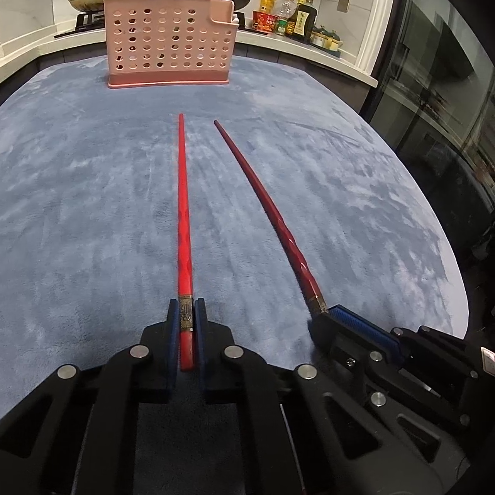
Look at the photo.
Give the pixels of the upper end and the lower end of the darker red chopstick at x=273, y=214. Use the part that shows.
x=215, y=121 and x=320, y=314
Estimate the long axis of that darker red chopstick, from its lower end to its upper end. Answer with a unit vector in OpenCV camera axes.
x=-0.36, y=-0.84, z=0.42
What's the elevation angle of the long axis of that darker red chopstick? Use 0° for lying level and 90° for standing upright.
1°
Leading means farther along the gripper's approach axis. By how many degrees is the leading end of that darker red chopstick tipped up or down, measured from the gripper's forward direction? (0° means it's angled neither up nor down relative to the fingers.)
Up by 43°
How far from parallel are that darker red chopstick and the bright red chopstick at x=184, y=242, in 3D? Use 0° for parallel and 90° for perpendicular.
12°
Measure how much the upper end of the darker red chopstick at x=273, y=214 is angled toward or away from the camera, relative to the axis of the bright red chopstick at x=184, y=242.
Toward by 6°
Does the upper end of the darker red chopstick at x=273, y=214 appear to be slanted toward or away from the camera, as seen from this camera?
Away
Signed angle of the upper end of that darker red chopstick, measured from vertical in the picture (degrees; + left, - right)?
28
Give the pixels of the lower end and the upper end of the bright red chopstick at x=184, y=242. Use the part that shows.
x=188, y=371 and x=181, y=113
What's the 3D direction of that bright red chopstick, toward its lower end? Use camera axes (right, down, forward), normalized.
x=0.16, y=0.86, z=-0.49
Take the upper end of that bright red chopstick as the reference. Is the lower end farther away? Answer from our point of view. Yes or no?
No
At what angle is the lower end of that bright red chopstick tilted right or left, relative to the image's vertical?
Right by 2°
